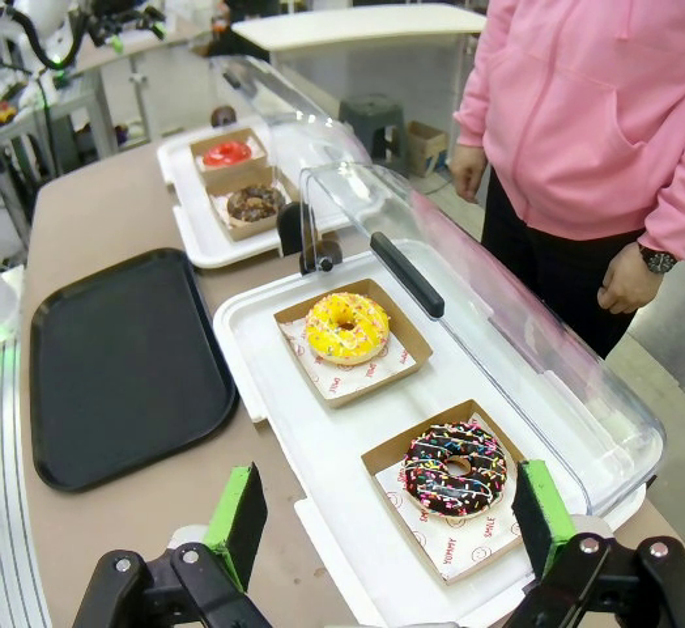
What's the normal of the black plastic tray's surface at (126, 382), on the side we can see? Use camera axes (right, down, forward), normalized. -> (-0.07, -0.69, -0.72)
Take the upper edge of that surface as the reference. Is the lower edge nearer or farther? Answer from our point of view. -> Nearer.
